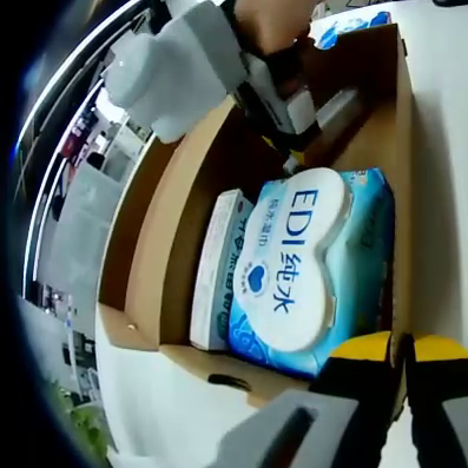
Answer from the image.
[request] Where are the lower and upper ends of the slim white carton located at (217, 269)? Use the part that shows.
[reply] (207, 351) and (238, 189)
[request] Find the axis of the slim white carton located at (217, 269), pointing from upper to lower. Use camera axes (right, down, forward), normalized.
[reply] (-0.26, 0.93, -0.26)
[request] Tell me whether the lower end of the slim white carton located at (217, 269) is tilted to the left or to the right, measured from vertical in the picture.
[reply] left
